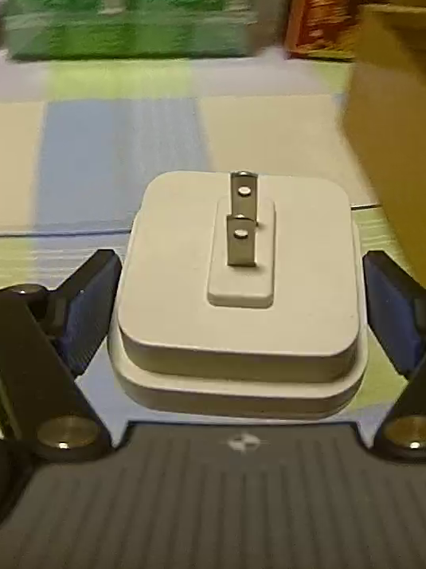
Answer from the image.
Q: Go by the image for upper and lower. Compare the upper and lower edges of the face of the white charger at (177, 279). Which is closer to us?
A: lower
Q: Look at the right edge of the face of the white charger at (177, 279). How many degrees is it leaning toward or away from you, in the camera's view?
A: toward by 4°
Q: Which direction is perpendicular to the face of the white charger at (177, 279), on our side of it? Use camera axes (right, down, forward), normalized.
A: [-0.01, -0.57, -0.82]
